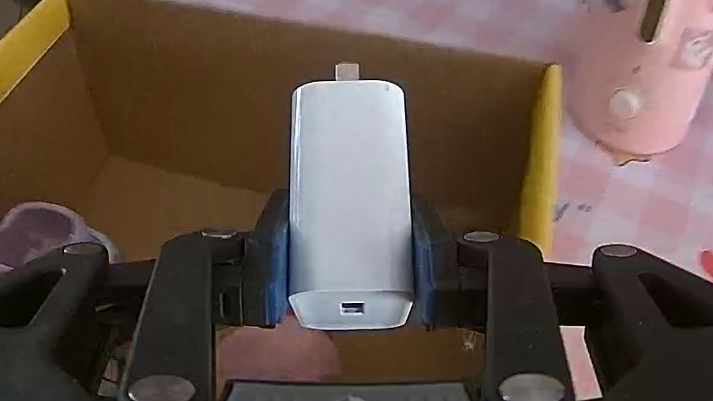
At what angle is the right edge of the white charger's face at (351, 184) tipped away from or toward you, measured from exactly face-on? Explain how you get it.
Normal (right, down, forward): x=0.01, y=-0.34, z=-0.94
Result: 0 degrees

